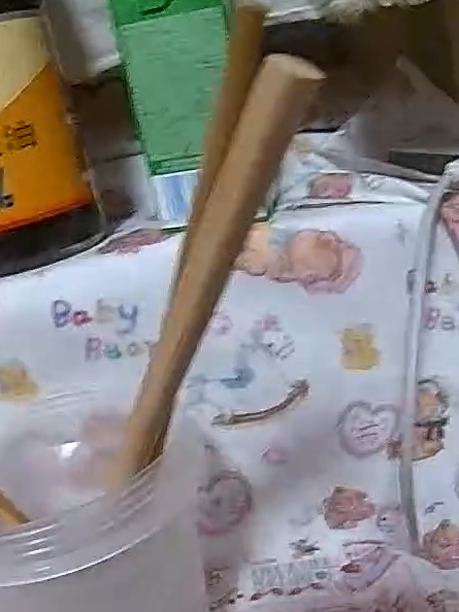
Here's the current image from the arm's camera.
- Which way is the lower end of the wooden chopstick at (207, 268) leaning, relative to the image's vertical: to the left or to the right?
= Left.
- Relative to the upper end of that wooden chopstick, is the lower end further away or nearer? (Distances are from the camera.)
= Further away.
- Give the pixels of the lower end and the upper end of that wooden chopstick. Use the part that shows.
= (122, 486) and (294, 56)
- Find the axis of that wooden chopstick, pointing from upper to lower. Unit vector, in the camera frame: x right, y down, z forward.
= (-0.31, 0.69, 0.66)
